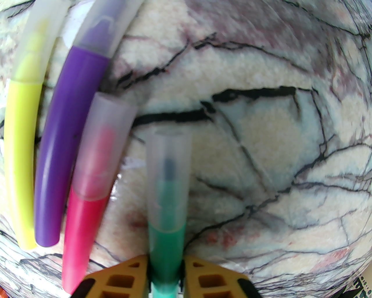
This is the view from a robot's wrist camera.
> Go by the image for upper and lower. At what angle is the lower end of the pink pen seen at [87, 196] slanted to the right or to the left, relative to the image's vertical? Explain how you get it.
Ends: lower [71, 293]; upper [118, 98]
Result: 14 degrees left
